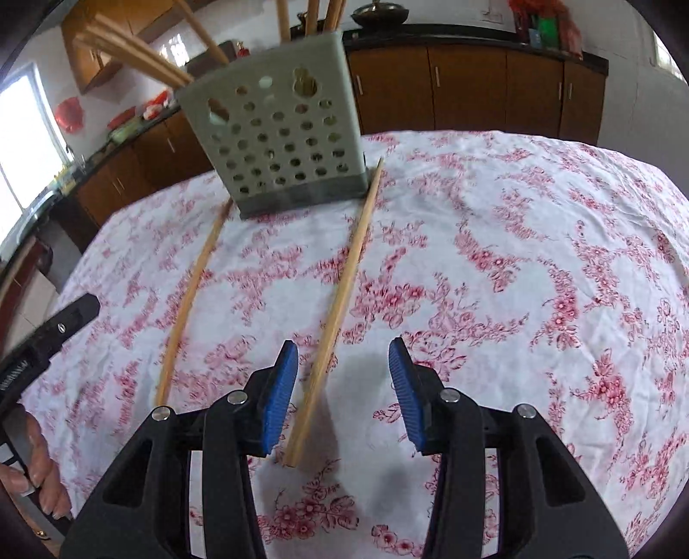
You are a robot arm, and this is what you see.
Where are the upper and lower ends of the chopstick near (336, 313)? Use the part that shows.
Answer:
(383, 158) and (289, 466)
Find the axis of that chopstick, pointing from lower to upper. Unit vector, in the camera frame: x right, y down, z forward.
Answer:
x=0.25, y=-0.80, z=0.55
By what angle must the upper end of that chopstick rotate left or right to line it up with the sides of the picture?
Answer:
Turn it left by 17 deg.
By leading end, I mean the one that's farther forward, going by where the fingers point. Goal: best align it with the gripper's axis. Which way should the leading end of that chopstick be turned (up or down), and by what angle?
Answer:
Turn it down by 41 deg.
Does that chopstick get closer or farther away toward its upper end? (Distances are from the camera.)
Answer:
Farther away.
